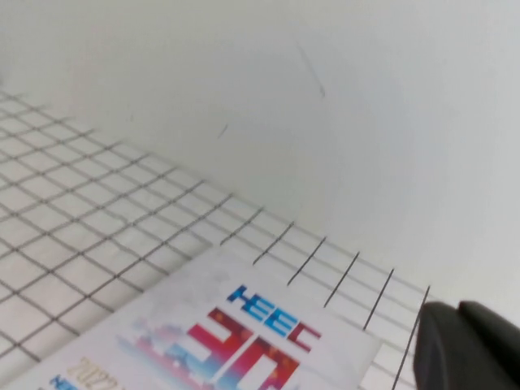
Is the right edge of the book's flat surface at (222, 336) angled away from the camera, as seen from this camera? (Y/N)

Y

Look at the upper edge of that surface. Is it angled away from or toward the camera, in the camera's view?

away

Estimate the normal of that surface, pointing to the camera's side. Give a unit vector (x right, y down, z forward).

[0.29, -0.81, -0.51]

